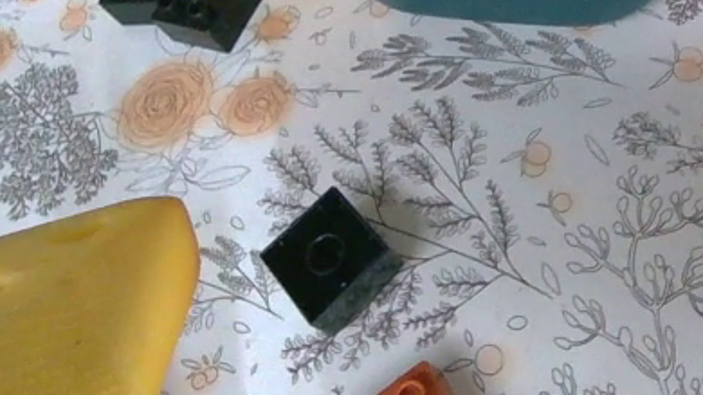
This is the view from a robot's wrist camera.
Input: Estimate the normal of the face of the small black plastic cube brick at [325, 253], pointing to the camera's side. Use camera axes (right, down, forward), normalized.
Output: (-0.34, -0.26, -0.90)
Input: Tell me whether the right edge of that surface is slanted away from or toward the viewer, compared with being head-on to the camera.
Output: Toward the viewer.
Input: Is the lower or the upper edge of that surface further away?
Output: The upper edge.
